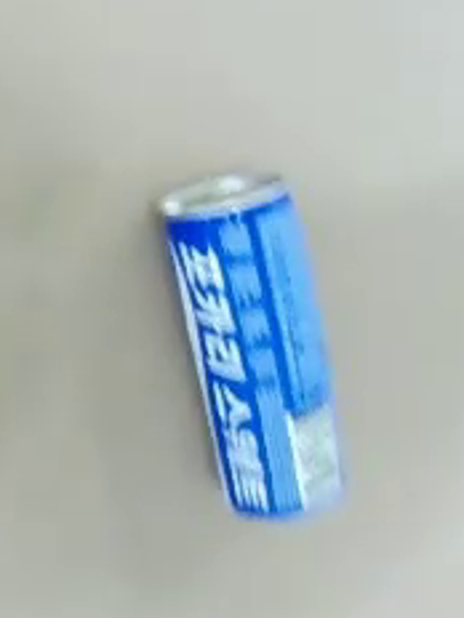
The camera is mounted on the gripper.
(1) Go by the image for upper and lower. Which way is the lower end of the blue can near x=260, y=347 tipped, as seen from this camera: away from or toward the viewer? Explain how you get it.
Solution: Ends: lower x=290, y=519; upper x=220, y=177
Axis, upper to lower (right, down, forward): (0.21, 0.94, 0.29)
Result: Away from the viewer
